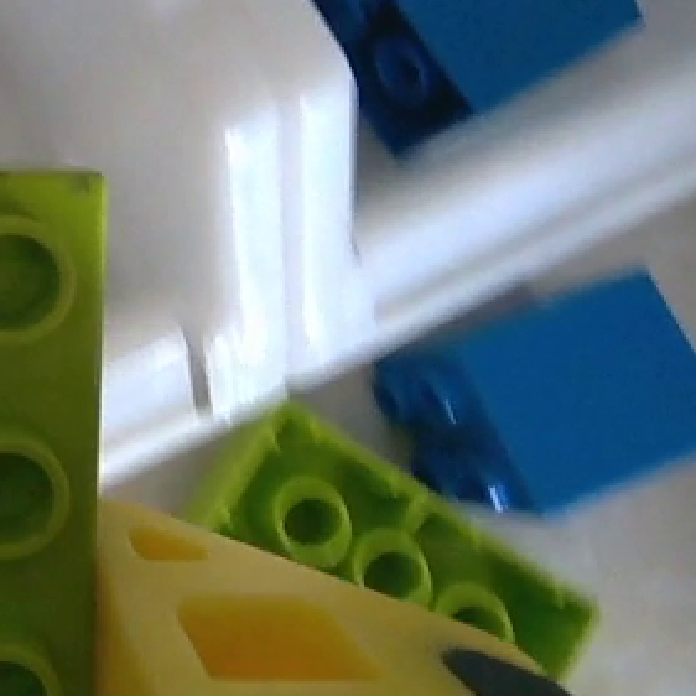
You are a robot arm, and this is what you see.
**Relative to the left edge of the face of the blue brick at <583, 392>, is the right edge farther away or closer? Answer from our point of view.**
farther away

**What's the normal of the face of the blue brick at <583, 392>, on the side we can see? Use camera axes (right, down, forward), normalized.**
[0.39, -0.10, -0.91]

